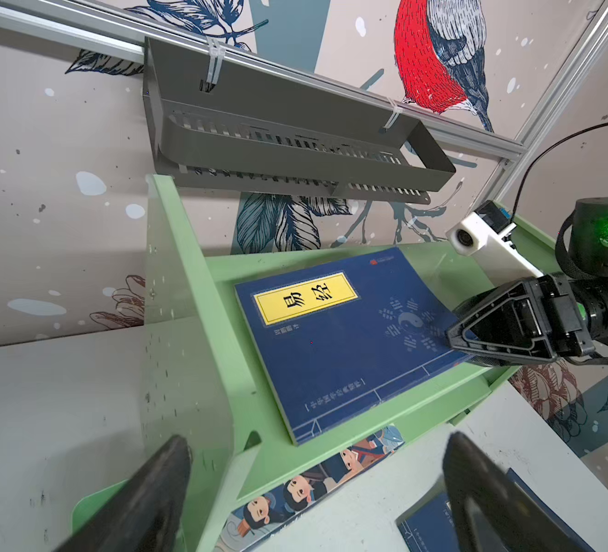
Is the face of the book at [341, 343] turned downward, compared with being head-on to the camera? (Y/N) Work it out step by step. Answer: Normal (right, down, forward): [0.24, -0.67, -0.70]
Result: N
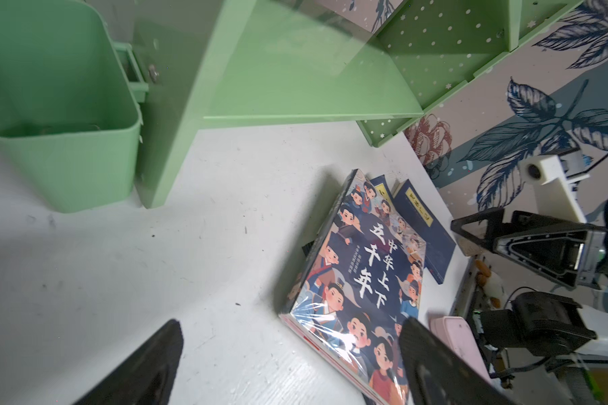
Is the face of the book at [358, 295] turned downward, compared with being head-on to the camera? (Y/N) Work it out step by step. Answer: Normal (right, down, forward): [0.56, -0.37, -0.74]
Result: N
